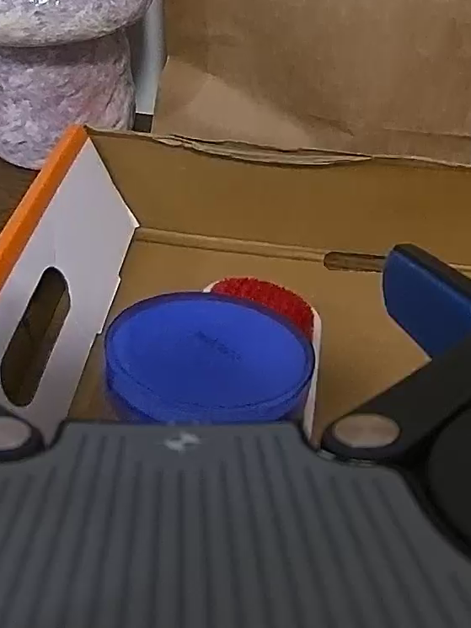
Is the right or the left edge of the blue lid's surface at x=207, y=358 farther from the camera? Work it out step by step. Normal (right, down, forward): [0.15, -0.78, -0.60]
Result: The right edge.
